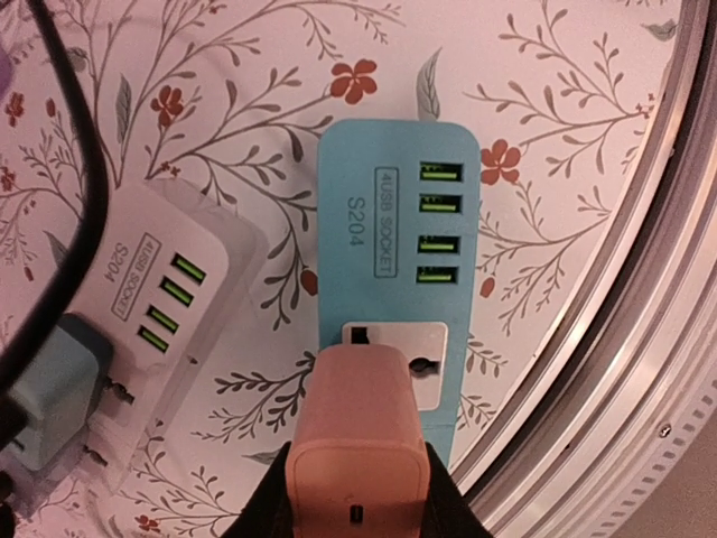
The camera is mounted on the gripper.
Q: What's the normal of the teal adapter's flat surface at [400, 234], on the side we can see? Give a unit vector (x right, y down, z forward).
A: x=0.00, y=0.25, z=-0.97
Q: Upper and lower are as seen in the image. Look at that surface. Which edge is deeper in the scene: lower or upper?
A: lower
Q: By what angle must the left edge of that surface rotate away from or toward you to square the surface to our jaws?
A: 0 degrees
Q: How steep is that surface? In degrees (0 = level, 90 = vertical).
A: 1 degree
